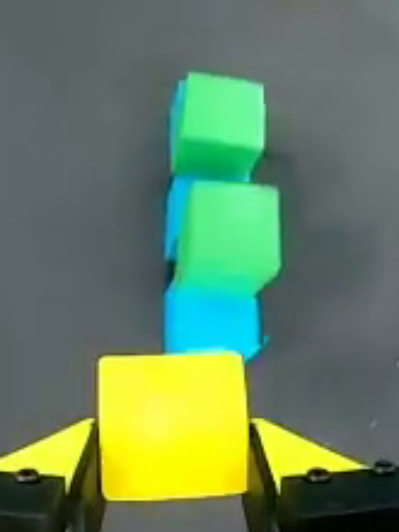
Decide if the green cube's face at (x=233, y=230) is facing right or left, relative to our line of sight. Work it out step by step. Normal (right, down, forward): (0.19, -0.31, -0.93)
Result: Right.
